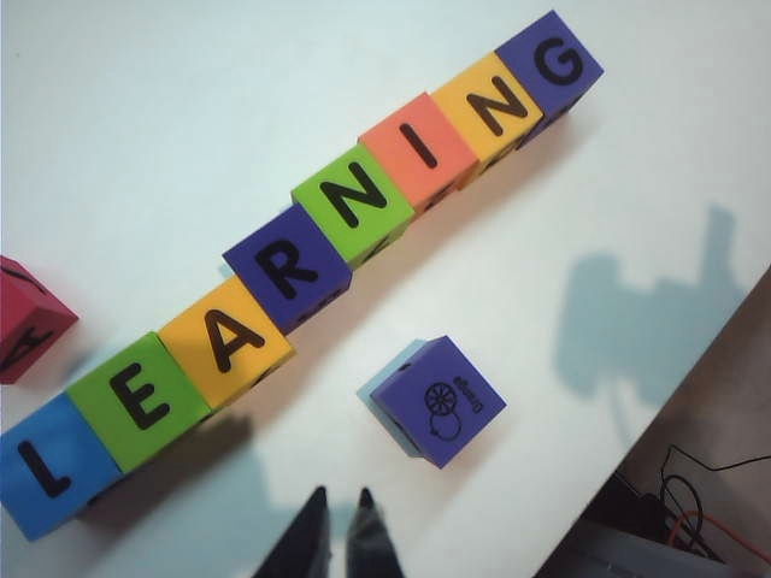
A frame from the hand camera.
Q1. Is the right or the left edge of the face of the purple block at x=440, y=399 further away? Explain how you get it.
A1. Normal (right, down, forward): [0.13, -0.16, -0.98]
Result: right

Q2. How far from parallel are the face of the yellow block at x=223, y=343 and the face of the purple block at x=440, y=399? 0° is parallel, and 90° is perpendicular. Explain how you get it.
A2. Normal (right, down, forward): [0.12, -0.15, -0.98]
Other normal: [0.13, -0.16, -0.98]
Result: 1°

